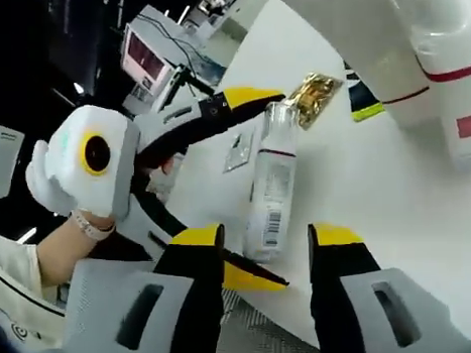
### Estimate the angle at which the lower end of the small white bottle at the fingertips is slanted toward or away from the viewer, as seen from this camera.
toward the viewer by 7°

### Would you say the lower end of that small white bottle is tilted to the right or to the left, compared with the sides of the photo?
to the left

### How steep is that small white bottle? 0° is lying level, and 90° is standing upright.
9°

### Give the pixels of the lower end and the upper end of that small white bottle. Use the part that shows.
x=262, y=262 and x=284, y=103

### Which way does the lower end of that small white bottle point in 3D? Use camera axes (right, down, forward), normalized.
(-0.18, 0.98, -0.11)

